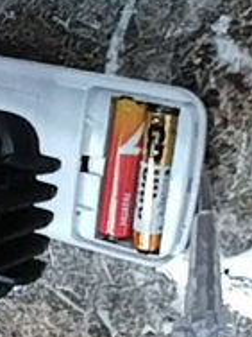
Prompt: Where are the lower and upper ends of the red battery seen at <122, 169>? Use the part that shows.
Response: <113, 239> and <130, 99>

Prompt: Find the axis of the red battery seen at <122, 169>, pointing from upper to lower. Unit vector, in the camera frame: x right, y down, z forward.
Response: x=-0.12, y=0.97, z=0.20

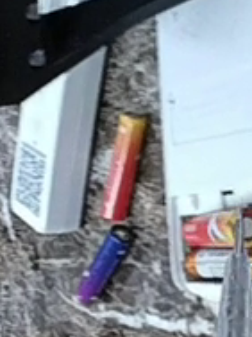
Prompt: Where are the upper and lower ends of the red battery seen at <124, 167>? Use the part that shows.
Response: <135, 115> and <114, 220>

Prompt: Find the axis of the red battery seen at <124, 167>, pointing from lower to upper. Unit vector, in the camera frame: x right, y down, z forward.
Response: x=0.19, y=-0.92, z=-0.35

